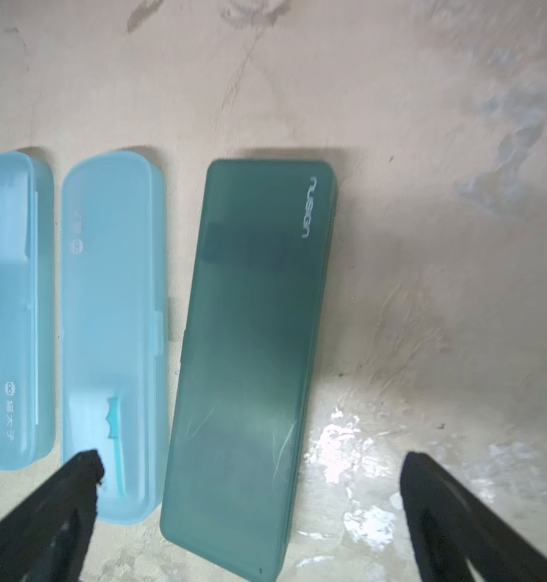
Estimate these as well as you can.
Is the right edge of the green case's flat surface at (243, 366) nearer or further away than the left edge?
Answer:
Nearer.
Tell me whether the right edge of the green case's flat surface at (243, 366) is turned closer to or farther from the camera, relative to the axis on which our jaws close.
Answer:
Closer.
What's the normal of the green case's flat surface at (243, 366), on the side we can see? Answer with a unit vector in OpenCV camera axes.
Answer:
(-0.26, -0.01, -0.96)
